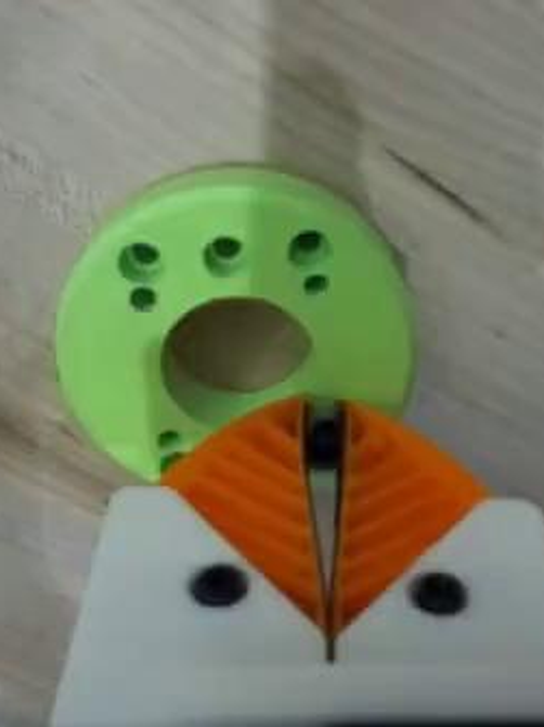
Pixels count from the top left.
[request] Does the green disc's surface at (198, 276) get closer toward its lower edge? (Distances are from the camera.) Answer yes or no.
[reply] No.
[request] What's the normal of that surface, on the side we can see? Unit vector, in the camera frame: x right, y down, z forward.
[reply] [-0.01, 0.48, -0.88]
